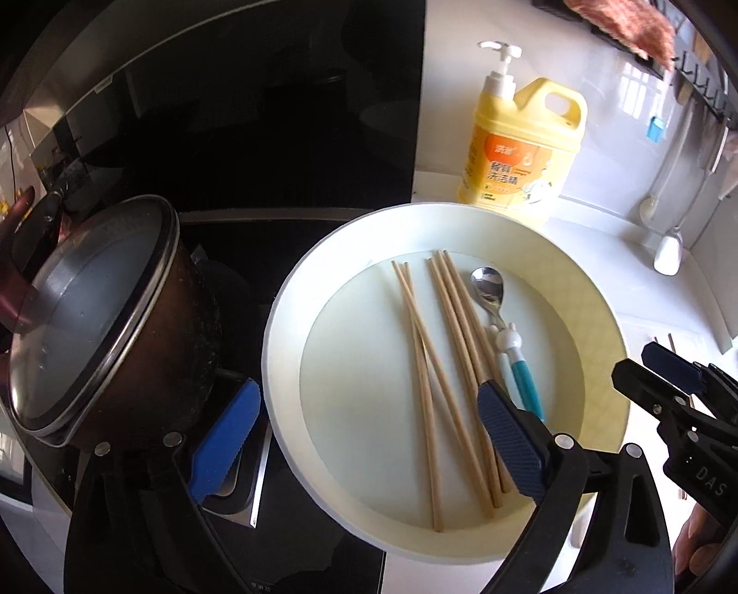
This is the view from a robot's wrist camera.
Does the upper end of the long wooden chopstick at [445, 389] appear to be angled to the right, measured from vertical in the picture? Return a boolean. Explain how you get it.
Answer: Ends: upper [392, 260]; lower [491, 517]
Result: false
